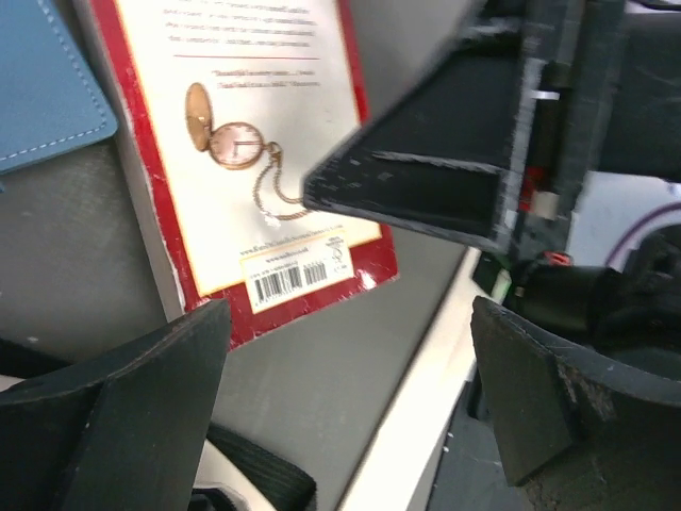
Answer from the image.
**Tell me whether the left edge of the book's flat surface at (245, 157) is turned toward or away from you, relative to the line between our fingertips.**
Toward.

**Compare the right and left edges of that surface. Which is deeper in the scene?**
Right.

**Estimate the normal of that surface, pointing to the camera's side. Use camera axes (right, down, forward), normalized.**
x=0.61, y=0.02, z=-0.79

